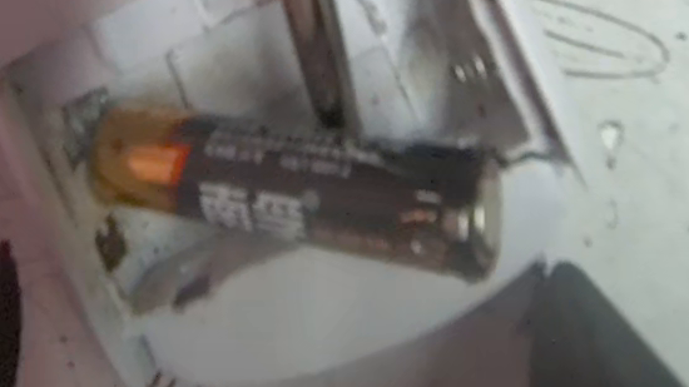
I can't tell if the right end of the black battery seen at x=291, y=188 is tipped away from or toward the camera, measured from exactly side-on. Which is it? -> Toward the camera
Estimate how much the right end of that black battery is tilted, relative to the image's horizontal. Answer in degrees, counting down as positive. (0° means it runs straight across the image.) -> 13
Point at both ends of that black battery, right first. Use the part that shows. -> x=498, y=236 and x=92, y=142
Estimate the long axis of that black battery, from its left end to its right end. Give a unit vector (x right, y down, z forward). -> x=0.95, y=0.18, z=-0.26
